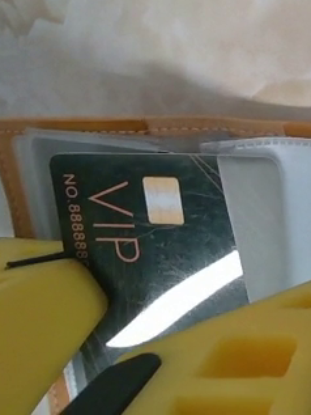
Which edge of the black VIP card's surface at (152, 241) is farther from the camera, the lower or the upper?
lower
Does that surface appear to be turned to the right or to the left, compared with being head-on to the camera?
left
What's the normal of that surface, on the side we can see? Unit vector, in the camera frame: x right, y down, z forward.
(-0.61, 0.38, -0.70)
